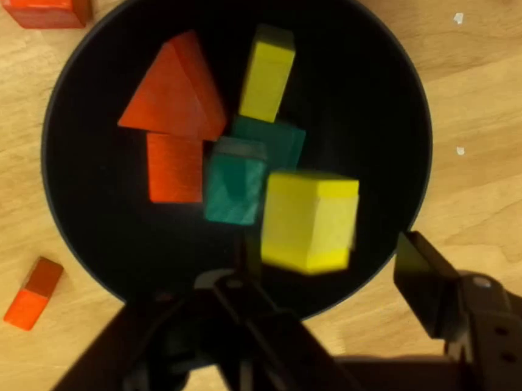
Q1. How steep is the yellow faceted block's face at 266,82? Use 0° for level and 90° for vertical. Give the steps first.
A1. Normal (right, down, forward): [0.05, 0.47, -0.88]
Up: [0.12, 0.42, -0.90]
Result: 5°.

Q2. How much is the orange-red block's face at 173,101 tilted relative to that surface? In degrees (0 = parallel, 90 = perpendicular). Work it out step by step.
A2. Normal (right, down, forward): [0.12, 0.54, -0.83]
Other normal: [0.05, 0.47, -0.88]
Result: 6°.

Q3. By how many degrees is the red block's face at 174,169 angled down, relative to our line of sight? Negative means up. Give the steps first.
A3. Normal (right, down, forward): [0.13, 0.43, -0.89]
Result: 22

